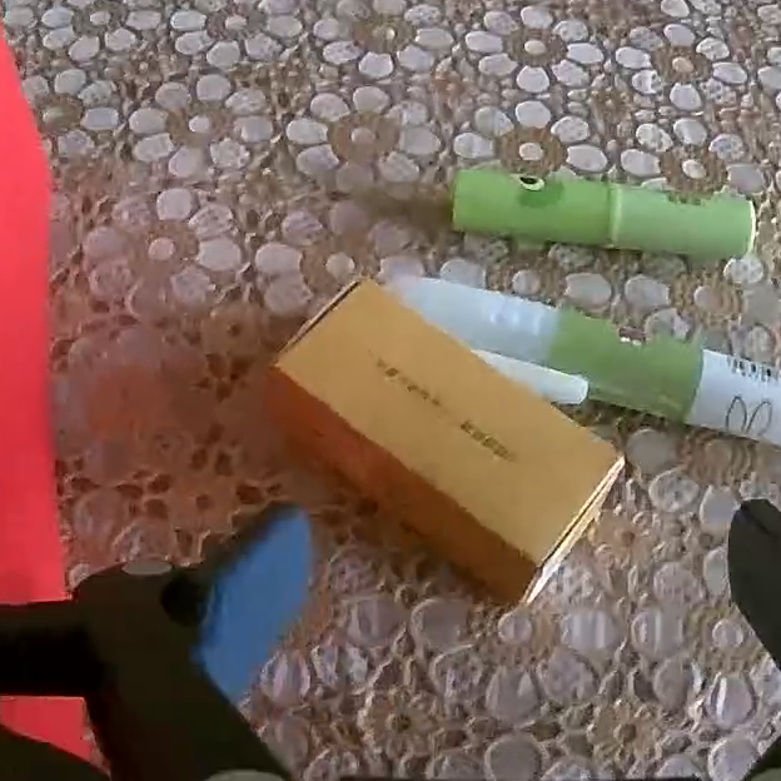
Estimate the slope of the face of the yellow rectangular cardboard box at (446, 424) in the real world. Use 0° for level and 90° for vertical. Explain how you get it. Normal (right, down, forward): x=-0.04, y=-0.40, z=-0.91
Up: x=0.00, y=-0.45, z=-0.89
Result: 4°
